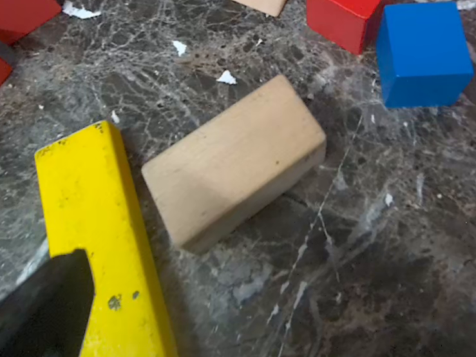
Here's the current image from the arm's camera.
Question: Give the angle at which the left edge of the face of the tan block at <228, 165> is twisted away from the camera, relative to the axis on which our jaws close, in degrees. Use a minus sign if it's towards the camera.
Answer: 2

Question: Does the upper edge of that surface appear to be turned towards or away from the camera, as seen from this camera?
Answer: Away.

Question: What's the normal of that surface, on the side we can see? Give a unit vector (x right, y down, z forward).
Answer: x=-0.14, y=-0.22, z=-0.97

